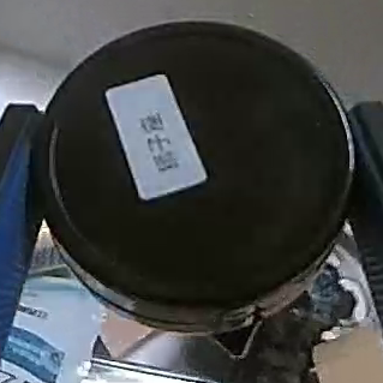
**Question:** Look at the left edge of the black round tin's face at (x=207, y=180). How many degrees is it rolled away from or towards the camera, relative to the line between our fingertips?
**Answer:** Away from the camera by 4 deg

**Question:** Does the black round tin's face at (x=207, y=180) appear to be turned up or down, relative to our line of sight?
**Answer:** Up

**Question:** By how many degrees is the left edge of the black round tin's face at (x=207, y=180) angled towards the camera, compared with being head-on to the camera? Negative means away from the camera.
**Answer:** -3

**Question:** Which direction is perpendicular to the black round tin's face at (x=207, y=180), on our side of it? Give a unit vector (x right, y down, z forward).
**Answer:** [-0.06, -0.36, -0.93]

